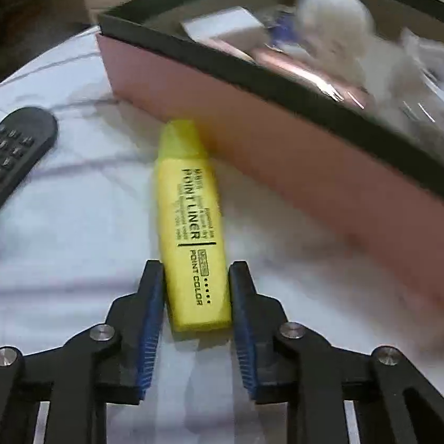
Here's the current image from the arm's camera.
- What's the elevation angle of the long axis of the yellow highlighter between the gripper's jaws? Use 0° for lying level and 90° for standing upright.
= 1 degree
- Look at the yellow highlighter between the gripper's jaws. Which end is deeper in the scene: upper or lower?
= The upper end
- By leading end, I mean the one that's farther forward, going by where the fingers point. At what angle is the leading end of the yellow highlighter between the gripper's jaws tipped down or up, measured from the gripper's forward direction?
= Up by 38 degrees
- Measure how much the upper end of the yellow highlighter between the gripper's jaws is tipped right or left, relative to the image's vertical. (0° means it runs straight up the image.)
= Left by 7 degrees
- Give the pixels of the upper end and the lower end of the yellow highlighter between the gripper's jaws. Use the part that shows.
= (176, 120) and (203, 330)
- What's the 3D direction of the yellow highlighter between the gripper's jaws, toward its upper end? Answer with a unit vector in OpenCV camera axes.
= (-0.17, -0.85, 0.51)
